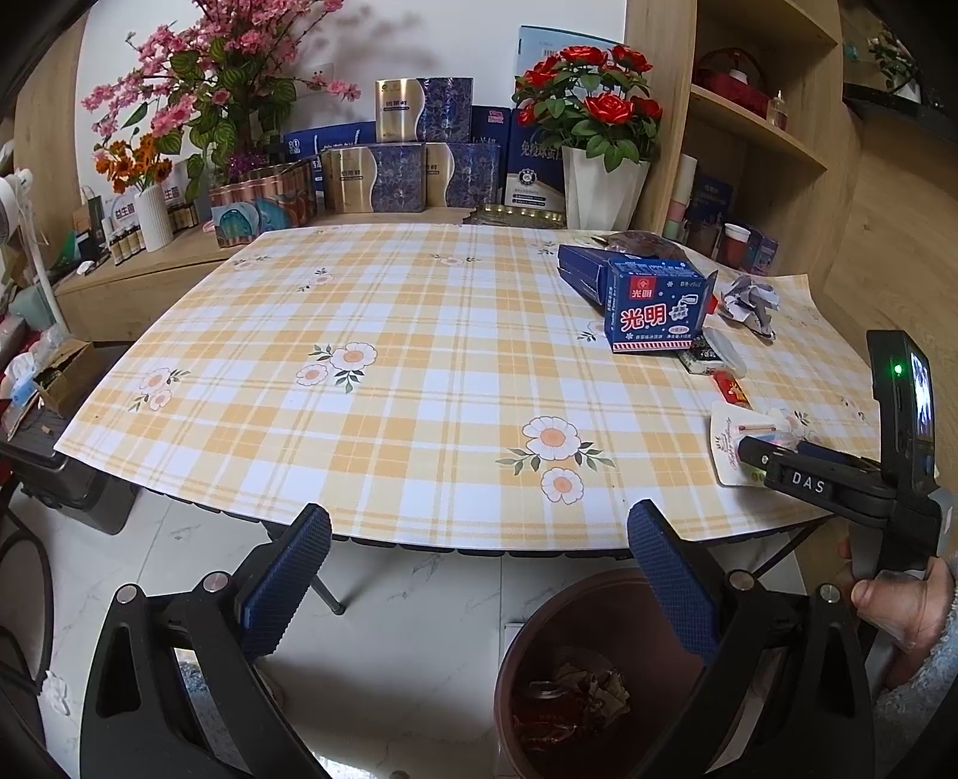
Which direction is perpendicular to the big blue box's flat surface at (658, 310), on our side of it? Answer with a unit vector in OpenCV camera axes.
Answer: x=-0.05, y=0.68, z=-0.73
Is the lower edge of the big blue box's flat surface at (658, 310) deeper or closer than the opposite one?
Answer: deeper
